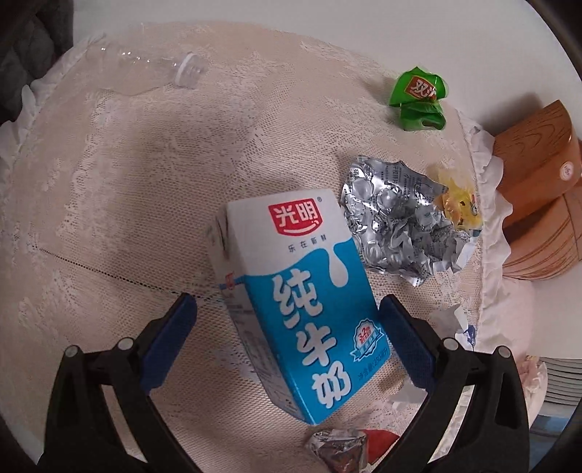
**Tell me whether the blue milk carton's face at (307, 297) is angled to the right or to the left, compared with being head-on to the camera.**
to the right

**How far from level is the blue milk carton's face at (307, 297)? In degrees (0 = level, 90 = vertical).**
17°

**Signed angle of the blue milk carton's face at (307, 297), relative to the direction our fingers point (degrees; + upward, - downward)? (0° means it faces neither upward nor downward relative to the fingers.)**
33

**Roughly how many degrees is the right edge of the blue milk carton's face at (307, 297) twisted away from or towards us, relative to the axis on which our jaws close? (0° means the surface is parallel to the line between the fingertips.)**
away from us by 26°

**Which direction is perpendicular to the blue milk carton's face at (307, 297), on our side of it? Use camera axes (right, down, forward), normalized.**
[0.47, -0.27, -0.84]

